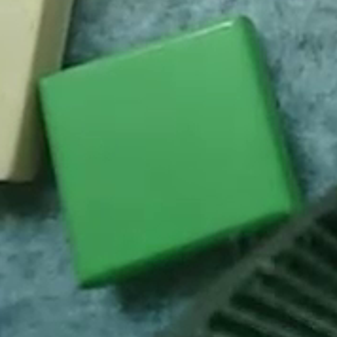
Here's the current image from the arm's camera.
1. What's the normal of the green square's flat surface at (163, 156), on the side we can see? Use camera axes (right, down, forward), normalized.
[-0.40, -0.08, -0.91]
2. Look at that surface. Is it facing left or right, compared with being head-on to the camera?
left
